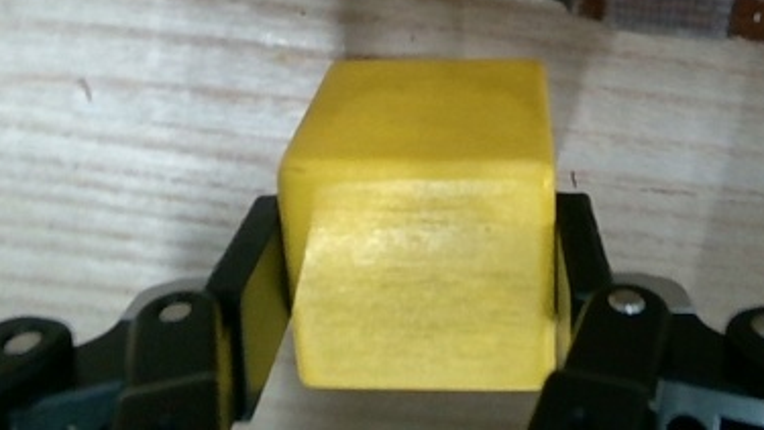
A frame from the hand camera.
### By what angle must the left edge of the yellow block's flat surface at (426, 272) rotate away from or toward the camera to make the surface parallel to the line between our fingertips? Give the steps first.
Normal (right, down, forward): (-0.16, 0.52, -0.84)
Line between the fingertips: (0.99, 0.00, -0.11)
Result: Turn it toward the camera by 4°

